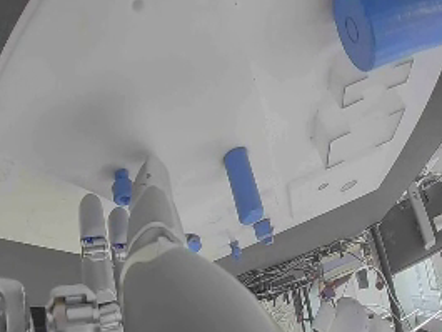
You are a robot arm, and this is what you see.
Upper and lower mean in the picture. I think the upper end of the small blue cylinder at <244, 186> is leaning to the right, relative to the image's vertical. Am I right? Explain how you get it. Ends: upper <232, 149>; lower <254, 223>
Result: No.
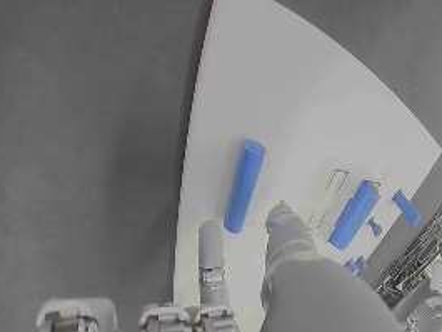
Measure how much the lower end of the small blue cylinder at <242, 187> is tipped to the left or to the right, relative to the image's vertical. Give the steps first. Ends: lower <231, 232>; upper <255, 141>
Result: To the left by 15 degrees.
